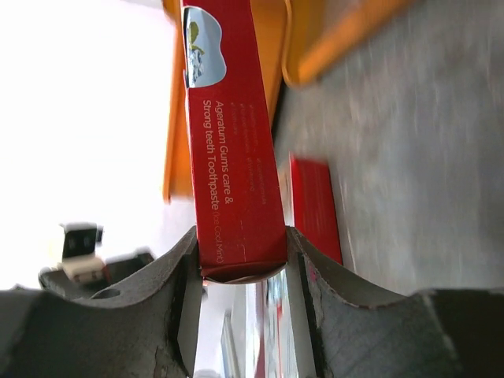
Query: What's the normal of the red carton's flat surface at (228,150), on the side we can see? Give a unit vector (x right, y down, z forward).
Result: (0.16, -0.34, -0.93)
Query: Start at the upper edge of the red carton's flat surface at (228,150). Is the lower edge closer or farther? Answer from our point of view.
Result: closer
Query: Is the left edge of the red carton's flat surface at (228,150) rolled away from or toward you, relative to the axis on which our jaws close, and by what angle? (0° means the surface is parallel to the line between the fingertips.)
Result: 9 deg toward me
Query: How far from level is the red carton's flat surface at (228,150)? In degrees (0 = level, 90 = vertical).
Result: 86 deg
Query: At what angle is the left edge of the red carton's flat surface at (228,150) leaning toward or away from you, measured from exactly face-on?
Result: 6 deg toward me
